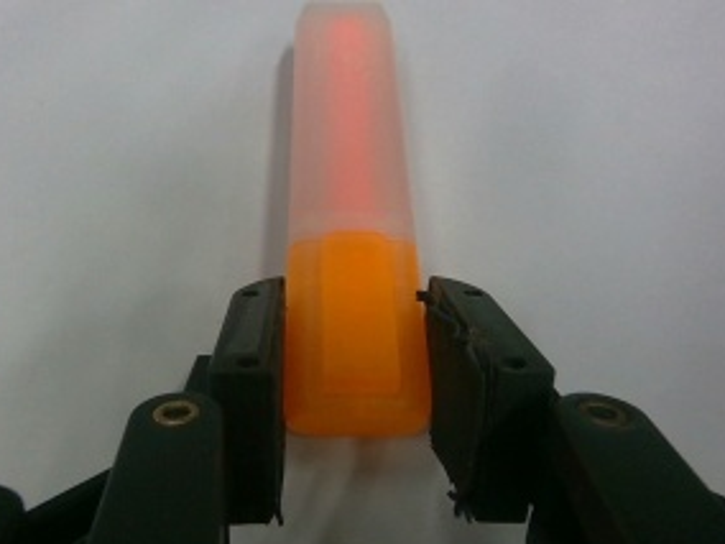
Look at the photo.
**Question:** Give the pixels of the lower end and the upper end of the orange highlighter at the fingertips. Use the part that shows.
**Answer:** (358, 435) and (338, 3)

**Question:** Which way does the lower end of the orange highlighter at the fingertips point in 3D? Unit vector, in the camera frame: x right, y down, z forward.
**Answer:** x=0.05, y=0.85, z=-0.53

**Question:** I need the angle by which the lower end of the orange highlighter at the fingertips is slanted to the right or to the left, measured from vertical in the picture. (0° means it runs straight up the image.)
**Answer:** 3° to the right

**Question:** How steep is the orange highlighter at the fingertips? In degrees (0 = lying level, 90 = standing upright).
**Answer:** 0°

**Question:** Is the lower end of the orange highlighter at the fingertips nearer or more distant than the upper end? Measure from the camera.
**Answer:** nearer

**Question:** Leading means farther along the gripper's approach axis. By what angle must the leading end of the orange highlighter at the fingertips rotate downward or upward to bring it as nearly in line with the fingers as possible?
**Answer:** turn it 44° downward

